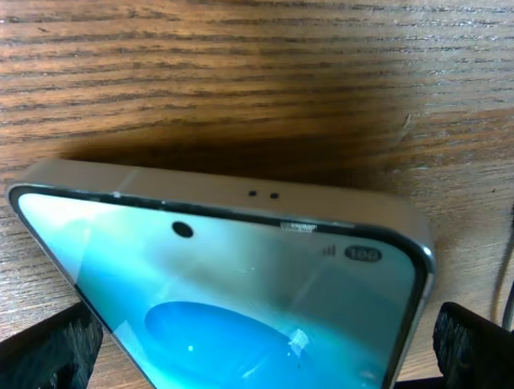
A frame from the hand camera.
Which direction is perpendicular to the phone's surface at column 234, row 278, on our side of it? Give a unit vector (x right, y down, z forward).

x=-0.22, y=0.60, z=-0.77

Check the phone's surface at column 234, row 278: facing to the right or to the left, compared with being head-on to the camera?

Left.

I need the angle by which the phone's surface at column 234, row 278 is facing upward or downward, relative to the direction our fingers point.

12 degrees down.

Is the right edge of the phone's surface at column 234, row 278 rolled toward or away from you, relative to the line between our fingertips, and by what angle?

10 degrees toward.

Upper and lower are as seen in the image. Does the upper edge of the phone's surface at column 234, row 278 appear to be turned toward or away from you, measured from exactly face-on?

Toward.

